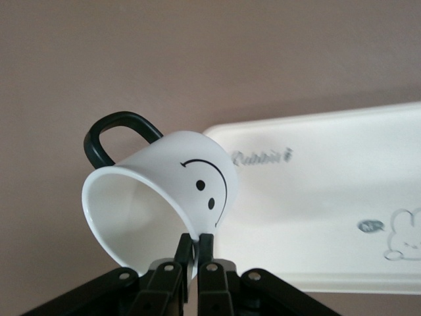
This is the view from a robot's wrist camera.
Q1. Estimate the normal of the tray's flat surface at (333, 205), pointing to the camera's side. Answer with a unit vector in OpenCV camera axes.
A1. (-0.20, 0.13, -0.97)

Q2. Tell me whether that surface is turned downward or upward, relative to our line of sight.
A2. downward

